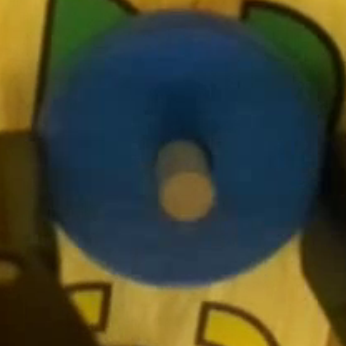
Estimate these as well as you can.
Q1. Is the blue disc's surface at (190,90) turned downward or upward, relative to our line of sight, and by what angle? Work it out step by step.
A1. Normal (right, down, forward): (0.07, 0.26, -0.96)
Result: down by 11°

